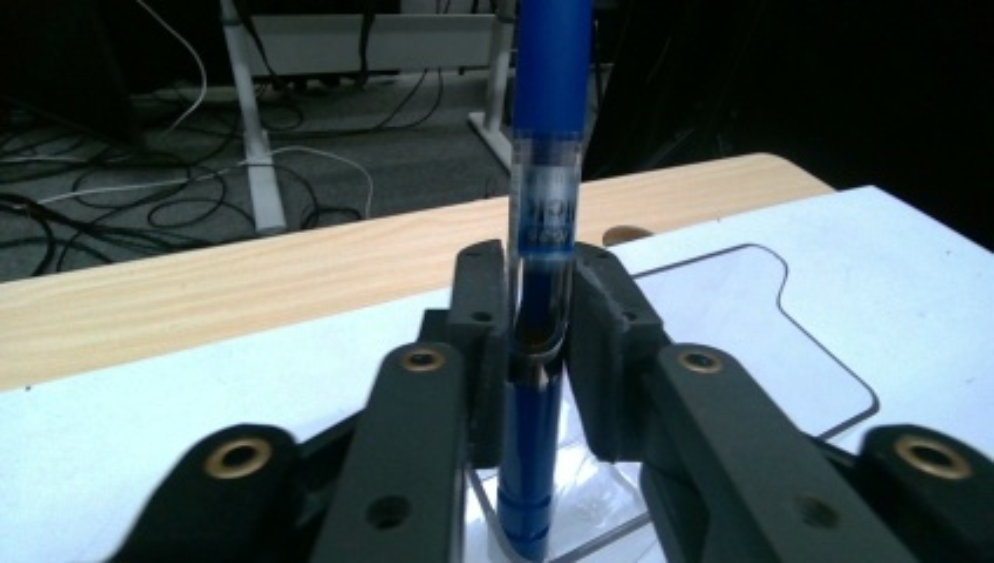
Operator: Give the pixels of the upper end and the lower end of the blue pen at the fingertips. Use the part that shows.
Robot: x=553, y=0 and x=525, y=559
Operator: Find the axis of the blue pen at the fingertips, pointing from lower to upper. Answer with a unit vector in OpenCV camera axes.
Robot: (0.03, -0.96, -0.28)
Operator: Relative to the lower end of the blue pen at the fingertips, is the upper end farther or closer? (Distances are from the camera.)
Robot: closer
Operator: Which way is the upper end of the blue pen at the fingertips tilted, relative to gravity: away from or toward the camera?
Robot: away
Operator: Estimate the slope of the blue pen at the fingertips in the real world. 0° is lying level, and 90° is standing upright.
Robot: 63°
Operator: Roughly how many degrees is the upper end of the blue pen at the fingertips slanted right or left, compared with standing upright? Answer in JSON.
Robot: {"direction": "left", "degrees": 12}
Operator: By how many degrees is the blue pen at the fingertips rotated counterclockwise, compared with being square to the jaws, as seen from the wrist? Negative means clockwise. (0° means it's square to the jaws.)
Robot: -1
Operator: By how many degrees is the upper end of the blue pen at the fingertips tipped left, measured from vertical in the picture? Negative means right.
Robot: -3
